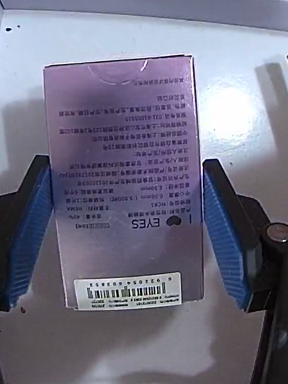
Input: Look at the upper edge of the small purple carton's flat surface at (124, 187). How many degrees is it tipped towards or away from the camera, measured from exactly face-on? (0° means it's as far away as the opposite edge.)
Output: towards by 13 degrees
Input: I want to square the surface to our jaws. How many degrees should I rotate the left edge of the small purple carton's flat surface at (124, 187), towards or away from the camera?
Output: turn it towards the camera by 1 degree
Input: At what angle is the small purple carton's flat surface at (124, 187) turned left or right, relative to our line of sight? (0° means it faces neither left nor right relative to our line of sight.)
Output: right by 1 degree
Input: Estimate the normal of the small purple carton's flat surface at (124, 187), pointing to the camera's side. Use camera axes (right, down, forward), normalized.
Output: (0.06, 0.24, -0.97)
